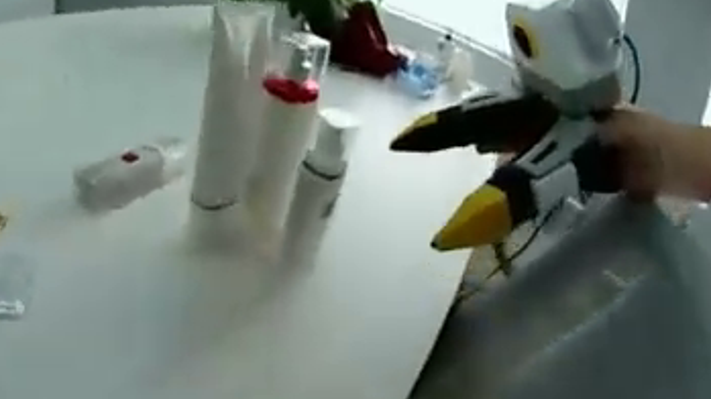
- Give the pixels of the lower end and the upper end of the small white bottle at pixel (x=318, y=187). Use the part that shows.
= (x=292, y=263) and (x=341, y=110)
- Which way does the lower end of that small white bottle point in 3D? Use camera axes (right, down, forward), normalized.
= x=-0.34, y=0.85, z=0.41
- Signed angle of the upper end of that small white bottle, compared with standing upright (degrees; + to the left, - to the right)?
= 0
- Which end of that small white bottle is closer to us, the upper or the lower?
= upper
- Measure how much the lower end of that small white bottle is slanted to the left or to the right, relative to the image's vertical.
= 18° left
